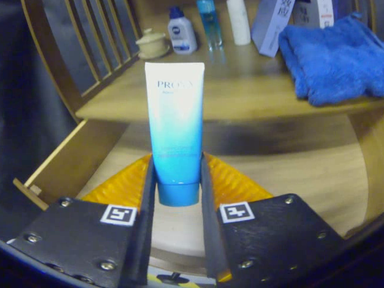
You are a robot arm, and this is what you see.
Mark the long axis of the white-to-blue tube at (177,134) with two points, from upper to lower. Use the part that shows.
(176,61) and (178,206)

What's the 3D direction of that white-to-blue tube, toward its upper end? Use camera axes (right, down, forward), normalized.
[0.01, -0.93, -0.37]

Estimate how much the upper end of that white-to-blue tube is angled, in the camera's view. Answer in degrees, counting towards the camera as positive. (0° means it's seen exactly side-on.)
22

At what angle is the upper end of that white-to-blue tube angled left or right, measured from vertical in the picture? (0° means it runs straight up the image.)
1° left

